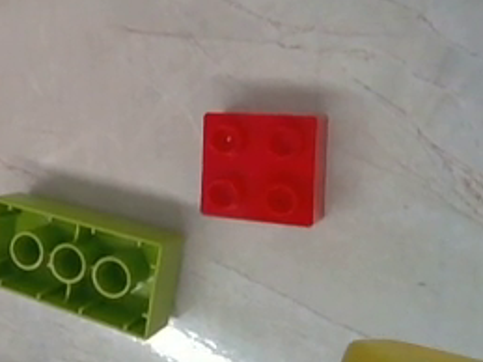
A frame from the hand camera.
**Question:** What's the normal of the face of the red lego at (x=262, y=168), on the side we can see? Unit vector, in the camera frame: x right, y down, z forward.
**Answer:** (-0.25, 0.08, -0.96)

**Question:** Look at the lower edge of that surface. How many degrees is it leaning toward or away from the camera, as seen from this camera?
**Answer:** 4° away

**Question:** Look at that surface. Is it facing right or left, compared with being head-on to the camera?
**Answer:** left

